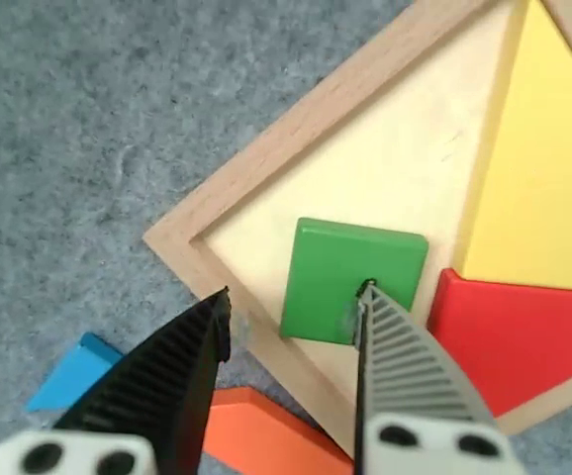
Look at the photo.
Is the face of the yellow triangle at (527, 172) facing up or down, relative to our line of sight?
Down
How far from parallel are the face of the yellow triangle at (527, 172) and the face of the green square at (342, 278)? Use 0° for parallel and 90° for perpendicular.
5 deg
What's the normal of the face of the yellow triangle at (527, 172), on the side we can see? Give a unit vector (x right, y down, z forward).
(0.04, 0.34, -0.94)
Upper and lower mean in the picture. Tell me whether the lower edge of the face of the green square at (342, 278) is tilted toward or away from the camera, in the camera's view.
Away
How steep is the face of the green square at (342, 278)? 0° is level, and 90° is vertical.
3 deg
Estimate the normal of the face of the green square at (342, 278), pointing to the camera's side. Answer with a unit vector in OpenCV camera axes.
(-0.05, 0.38, -0.92)
